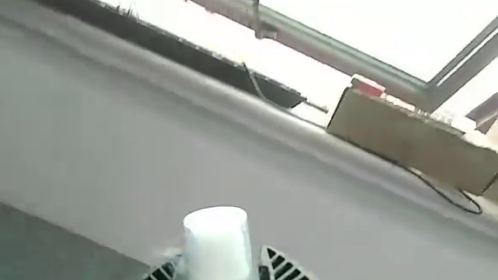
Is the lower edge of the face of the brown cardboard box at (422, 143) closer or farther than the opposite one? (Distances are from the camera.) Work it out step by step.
Normal (right, down, forward): (-0.11, 0.27, -0.96)
Result: farther
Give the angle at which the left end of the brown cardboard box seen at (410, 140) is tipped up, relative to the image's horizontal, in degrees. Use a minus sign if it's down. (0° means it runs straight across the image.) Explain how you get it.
Ends: left (337, 105); right (493, 179)
Result: 25
